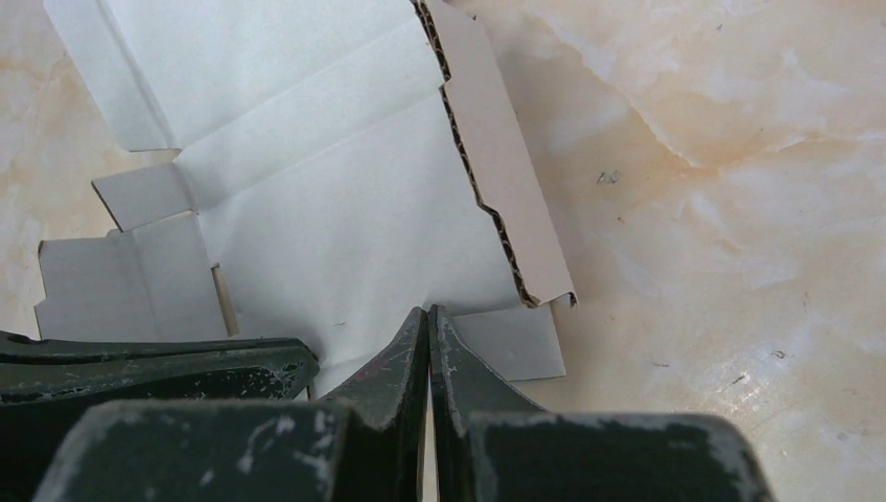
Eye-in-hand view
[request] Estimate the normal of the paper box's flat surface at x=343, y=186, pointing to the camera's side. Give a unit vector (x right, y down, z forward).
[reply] (-0.36, 0.07, -0.93)
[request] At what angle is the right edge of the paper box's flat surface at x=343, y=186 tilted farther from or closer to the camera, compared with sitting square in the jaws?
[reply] closer to the camera by 22°
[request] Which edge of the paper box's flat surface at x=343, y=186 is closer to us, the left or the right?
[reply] the right edge
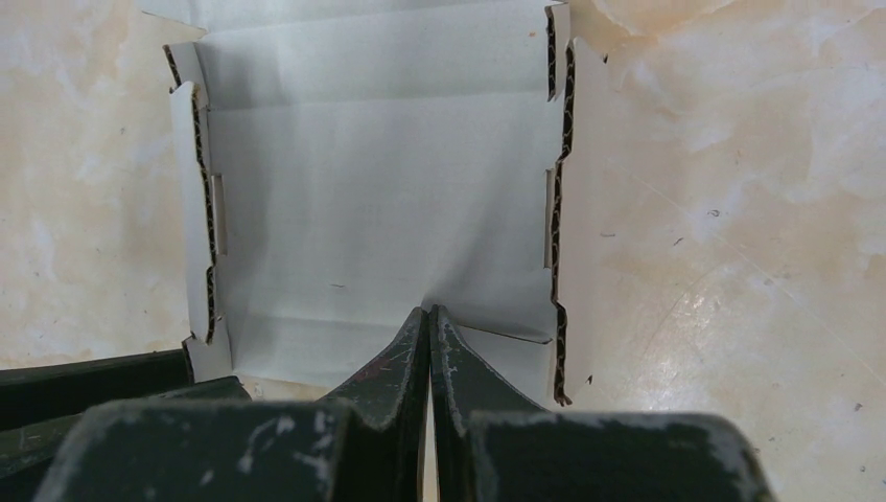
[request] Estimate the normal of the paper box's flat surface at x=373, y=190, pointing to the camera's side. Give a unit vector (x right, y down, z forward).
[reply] (-0.27, 0.13, -0.95)
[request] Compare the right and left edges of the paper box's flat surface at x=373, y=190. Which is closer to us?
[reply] the right edge
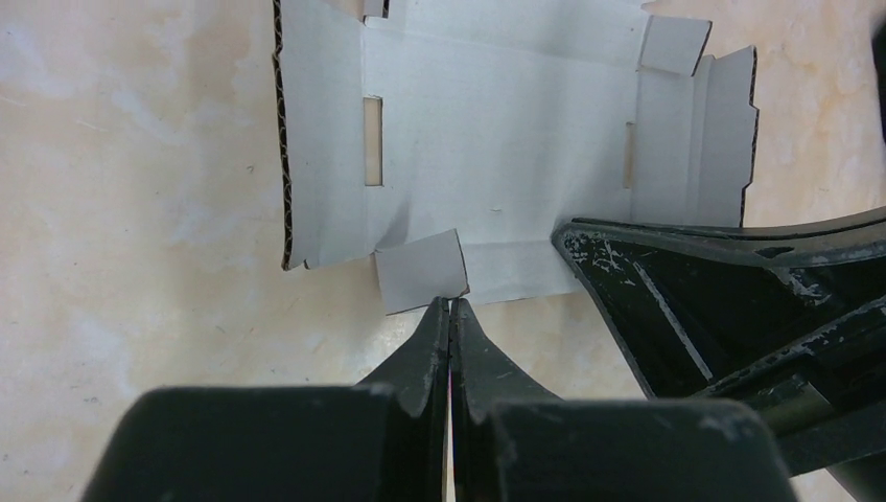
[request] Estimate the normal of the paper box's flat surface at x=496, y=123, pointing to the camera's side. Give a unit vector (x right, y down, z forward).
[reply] (0.41, 0.12, -0.90)
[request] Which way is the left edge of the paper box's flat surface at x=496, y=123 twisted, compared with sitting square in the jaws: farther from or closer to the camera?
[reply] closer to the camera
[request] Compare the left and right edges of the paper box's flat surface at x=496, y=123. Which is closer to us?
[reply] the left edge
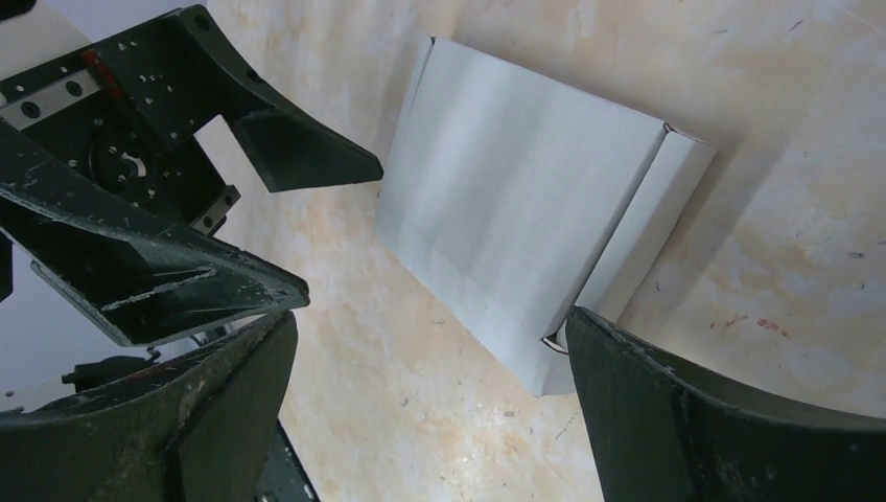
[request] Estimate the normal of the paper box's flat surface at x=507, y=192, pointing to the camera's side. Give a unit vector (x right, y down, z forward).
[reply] (-0.71, 0.00, -0.70)
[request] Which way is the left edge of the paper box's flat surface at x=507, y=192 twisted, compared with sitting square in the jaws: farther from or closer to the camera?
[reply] farther from the camera
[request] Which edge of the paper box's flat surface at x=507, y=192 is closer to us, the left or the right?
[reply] the right edge
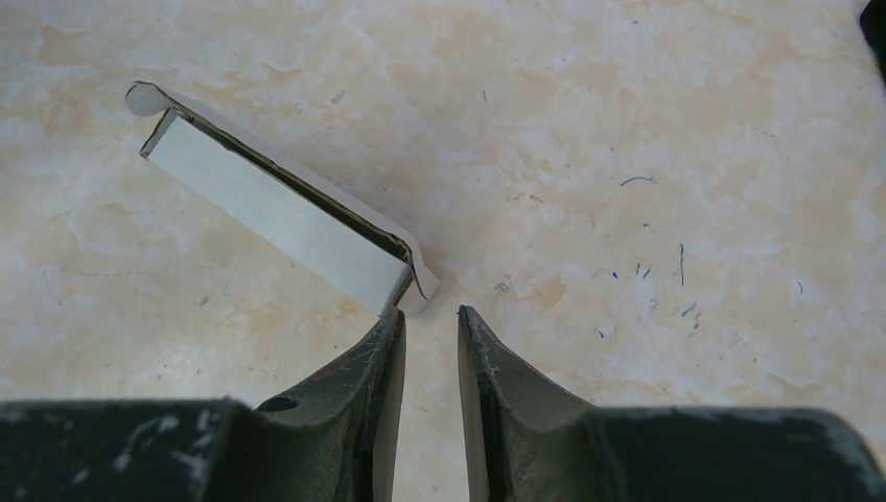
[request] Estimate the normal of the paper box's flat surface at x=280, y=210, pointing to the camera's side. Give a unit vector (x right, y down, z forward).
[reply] (-0.19, 0.04, -0.98)
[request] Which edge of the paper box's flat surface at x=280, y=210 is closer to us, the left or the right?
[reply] the right edge
